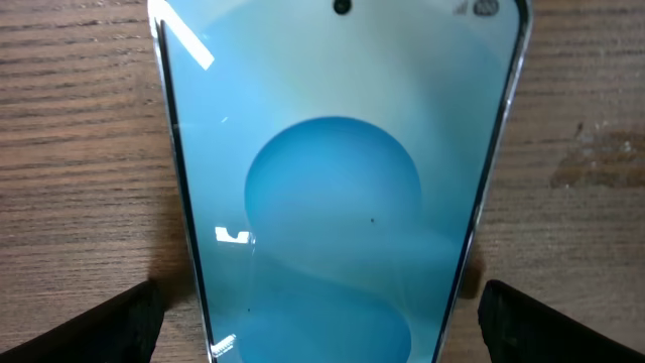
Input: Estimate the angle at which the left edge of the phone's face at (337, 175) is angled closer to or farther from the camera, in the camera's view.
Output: Closer by 5°.
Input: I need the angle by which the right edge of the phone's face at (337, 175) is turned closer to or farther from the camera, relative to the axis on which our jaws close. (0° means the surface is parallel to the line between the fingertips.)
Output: Farther by 2°.
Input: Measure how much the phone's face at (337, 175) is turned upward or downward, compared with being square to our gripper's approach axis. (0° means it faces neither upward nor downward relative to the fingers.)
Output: Up by 2°.
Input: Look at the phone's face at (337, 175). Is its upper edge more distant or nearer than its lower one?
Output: Nearer.
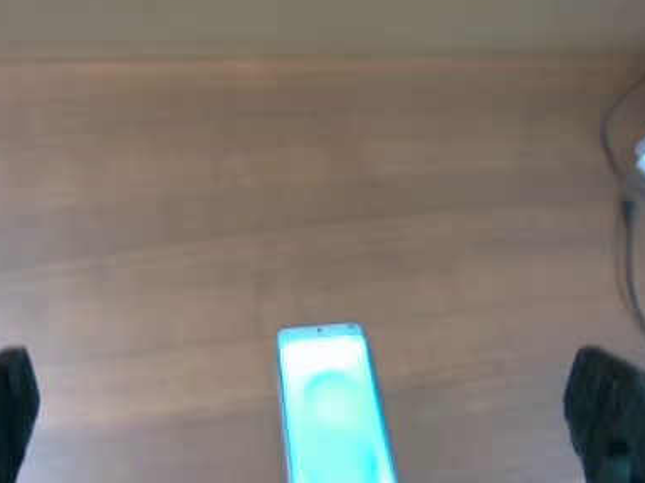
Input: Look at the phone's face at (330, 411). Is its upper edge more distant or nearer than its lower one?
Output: More distant.
